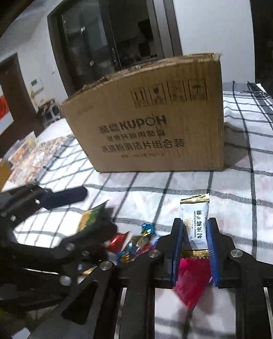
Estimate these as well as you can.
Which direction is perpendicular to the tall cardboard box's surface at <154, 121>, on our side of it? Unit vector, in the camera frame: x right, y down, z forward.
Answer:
[-0.35, 0.72, -0.60]
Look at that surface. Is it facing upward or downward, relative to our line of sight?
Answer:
Downward.
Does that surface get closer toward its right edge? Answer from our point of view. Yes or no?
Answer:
Yes.
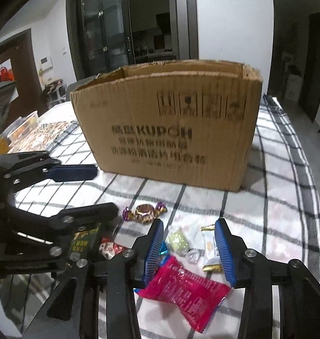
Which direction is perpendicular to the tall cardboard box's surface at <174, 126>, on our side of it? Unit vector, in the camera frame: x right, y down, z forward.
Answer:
[-0.34, 0.70, -0.63]
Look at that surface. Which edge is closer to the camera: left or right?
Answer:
The right edge.
